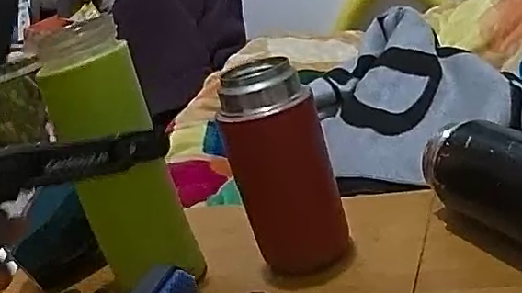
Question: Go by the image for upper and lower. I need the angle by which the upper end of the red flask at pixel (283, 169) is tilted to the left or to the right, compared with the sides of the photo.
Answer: To the left by 16 degrees

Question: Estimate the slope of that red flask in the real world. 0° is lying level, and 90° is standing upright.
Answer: 88 degrees

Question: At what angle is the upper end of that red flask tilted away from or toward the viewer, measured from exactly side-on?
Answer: Toward the viewer by 22 degrees

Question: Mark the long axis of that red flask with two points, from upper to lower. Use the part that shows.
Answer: (253, 60) and (317, 277)

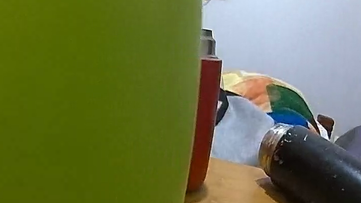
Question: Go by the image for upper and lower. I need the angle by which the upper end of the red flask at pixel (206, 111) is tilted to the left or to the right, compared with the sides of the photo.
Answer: To the right by 6 degrees

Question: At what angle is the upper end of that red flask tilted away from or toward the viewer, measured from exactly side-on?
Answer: Toward the viewer by 14 degrees

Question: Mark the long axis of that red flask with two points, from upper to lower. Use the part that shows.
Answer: (212, 30) and (194, 193)

